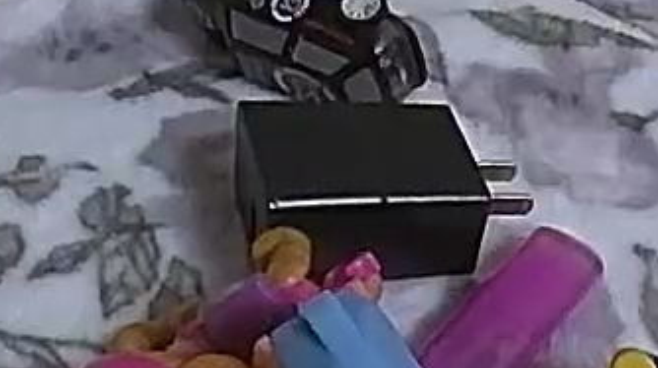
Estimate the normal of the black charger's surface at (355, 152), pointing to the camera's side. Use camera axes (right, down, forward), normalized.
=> x=0.14, y=-0.76, z=-0.64
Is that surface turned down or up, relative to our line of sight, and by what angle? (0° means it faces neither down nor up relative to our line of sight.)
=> Up by 52°
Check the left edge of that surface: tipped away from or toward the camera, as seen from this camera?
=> Toward
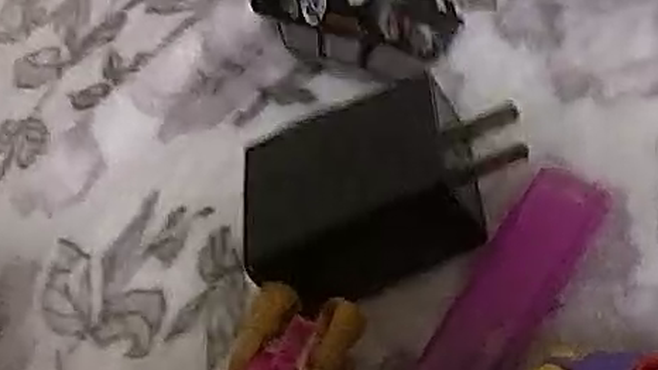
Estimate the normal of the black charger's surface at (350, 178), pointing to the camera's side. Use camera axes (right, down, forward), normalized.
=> x=-0.46, y=-0.55, z=-0.69
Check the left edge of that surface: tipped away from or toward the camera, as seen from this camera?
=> Away
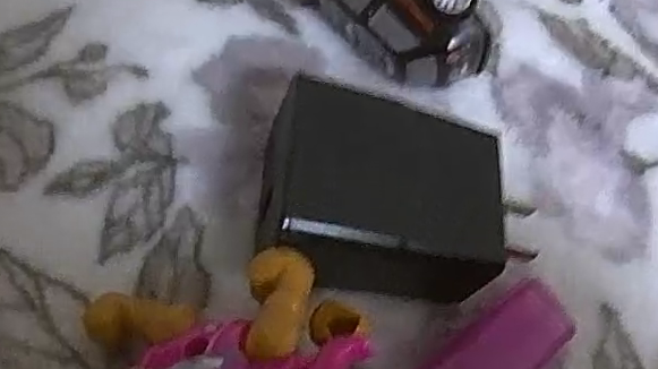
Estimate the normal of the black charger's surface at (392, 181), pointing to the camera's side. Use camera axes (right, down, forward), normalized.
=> x=0.33, y=-0.46, z=-0.82
